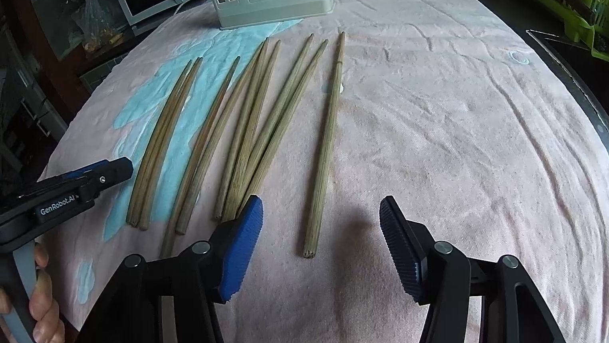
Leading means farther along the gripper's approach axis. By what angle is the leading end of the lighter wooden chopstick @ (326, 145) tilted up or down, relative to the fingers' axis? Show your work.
Ends: upper (343, 31); lower (308, 258)
Axis, lower to upper (right, down, forward): (0.18, -0.84, 0.51)
Fingers: (0.05, -0.38, 0.92)
Result: Up by 36°.
